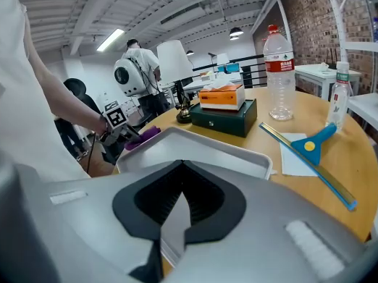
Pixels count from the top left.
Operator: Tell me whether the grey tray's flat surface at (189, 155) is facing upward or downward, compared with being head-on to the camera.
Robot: Up.
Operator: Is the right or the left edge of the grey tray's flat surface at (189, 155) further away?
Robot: Left.
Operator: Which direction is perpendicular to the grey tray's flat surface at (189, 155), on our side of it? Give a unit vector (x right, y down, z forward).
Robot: x=-0.26, y=-0.76, z=-0.59
